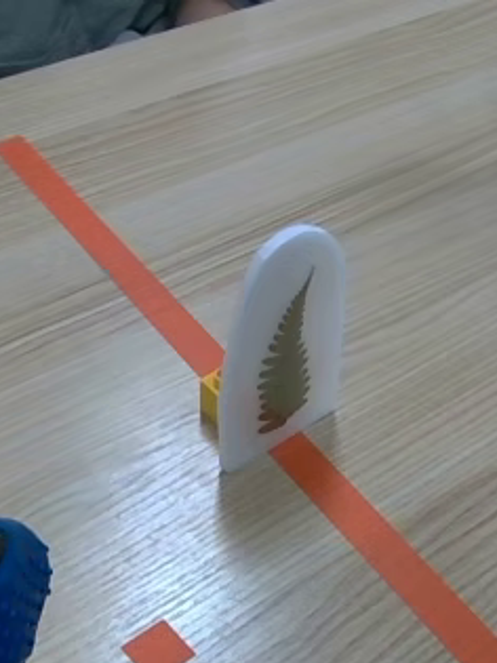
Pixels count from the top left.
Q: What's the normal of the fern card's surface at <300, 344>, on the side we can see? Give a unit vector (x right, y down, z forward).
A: (0.60, 0.58, -0.55)
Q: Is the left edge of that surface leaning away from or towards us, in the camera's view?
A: Towards.
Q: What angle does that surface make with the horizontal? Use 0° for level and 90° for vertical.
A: 90°.
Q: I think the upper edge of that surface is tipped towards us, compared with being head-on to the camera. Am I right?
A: Yes.
